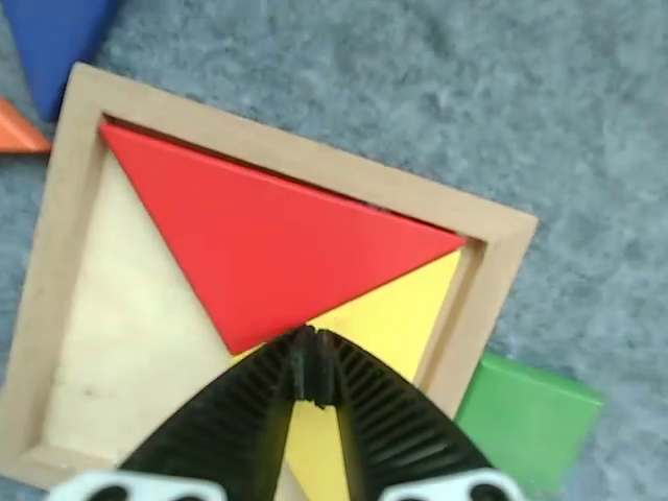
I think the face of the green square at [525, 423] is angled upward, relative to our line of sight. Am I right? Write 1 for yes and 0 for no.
0
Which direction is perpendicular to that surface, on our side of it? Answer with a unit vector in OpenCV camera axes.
[-0.09, 0.17, -0.98]
